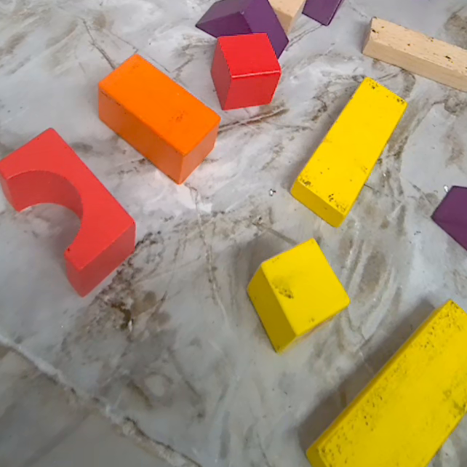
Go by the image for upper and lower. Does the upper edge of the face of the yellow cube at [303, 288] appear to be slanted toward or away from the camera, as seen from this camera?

away from the camera

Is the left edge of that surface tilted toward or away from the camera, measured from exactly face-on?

toward the camera

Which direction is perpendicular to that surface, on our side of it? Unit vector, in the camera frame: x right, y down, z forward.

x=0.21, y=-0.35, z=-0.91

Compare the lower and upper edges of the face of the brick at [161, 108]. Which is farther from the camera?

the upper edge

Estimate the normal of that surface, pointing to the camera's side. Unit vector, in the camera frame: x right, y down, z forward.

x=0.13, y=-0.33, z=-0.94

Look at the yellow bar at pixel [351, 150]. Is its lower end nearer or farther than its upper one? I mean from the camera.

nearer

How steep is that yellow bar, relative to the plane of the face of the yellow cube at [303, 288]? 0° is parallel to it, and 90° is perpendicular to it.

2°

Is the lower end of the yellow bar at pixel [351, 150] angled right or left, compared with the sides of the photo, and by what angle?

29° left

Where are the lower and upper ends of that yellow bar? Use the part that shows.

[315, 213] and [386, 87]

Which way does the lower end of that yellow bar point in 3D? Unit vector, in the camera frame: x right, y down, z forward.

x=-0.55, y=0.72, z=-0.43

